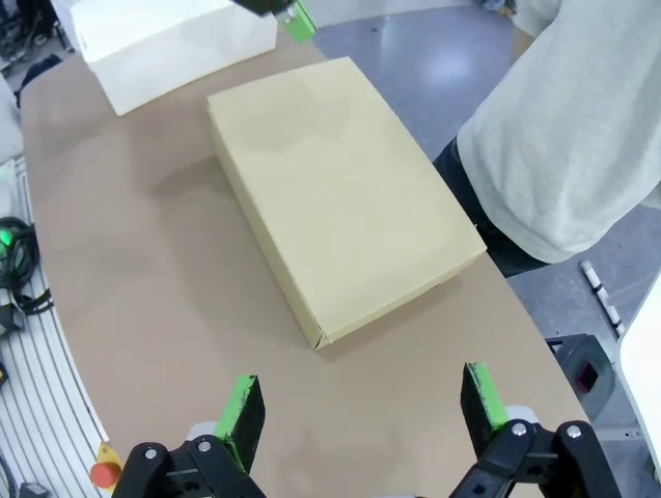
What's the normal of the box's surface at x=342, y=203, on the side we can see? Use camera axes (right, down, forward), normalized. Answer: x=0.11, y=-0.36, z=-0.92
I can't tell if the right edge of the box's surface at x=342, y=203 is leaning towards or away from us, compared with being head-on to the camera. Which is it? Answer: away from us
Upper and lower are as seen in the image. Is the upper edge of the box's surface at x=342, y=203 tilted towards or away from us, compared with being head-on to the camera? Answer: away from us
